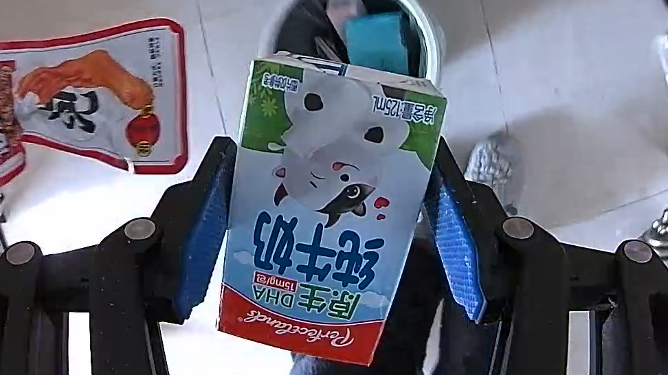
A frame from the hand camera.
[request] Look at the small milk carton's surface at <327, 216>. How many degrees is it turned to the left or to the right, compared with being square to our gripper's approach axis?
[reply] Left by 6°.
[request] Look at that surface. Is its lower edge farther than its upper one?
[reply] Yes.
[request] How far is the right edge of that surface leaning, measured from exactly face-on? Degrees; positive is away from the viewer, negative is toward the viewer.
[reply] -6
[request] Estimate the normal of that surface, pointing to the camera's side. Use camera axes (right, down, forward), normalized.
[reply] x=-0.08, y=0.26, z=-0.96
